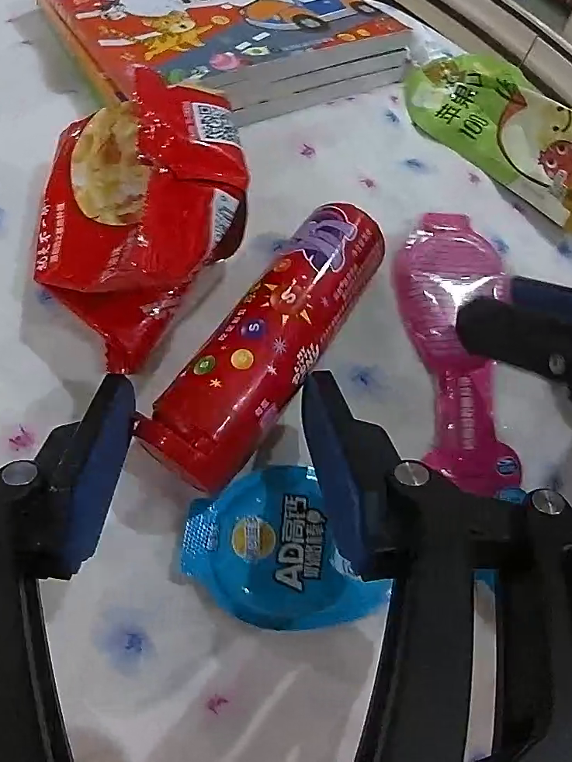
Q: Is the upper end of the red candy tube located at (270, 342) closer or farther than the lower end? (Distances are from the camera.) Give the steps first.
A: Ends: upper (357, 208); lower (177, 473)
Axis, lower to upper (right, down, forward): (0.49, -0.77, 0.41)
Result: farther
